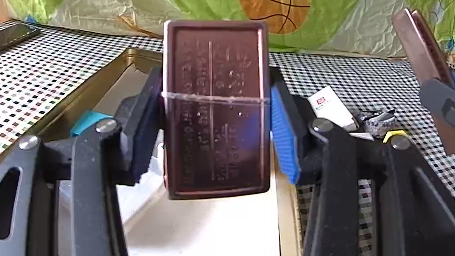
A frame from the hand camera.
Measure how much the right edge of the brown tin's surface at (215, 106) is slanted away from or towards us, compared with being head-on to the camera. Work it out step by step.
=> Normal (right, down, forward): x=0.16, y=0.14, z=-0.98
Result: away by 7 degrees
